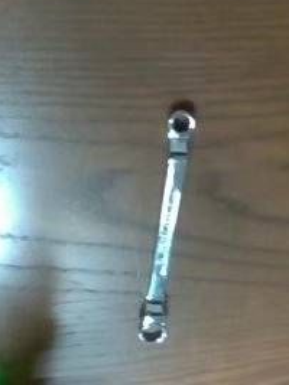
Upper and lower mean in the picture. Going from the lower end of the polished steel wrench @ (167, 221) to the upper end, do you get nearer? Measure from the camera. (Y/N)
Y

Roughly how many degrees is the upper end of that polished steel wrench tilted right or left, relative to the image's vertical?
Right by 9 degrees

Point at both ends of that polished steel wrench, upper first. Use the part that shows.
(184, 110) and (148, 341)

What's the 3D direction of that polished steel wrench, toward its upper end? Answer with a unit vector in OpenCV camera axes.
[0.12, -0.89, -0.44]

